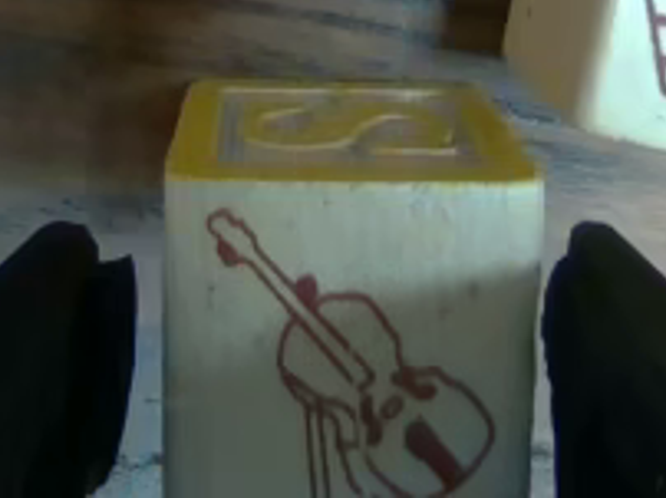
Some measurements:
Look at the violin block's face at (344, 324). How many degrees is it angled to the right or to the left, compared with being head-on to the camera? right by 5 deg
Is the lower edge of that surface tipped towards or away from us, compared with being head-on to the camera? away
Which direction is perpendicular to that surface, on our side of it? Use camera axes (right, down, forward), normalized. [0.07, 0.34, -0.94]
